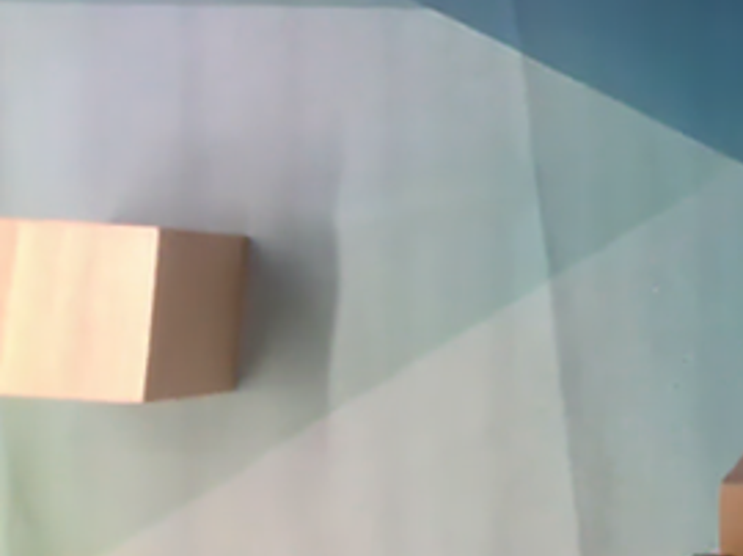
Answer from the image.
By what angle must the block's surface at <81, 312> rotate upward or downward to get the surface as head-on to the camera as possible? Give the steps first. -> Normal (right, down, forward): [-0.38, -0.03, -0.93]
Result: 0 degrees.
